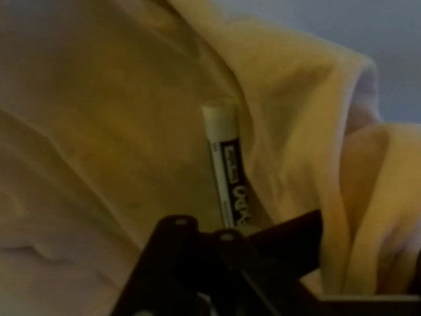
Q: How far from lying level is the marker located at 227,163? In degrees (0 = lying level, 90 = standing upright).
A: 6 degrees
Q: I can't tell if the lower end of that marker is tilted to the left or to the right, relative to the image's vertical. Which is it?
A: right
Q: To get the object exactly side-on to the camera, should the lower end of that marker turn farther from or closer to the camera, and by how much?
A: turn it closer to the camera by 18 degrees
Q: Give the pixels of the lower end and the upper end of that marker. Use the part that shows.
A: 240,226 and 214,101
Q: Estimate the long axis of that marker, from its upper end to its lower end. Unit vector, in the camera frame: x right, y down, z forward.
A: [0.21, 0.94, 0.28]
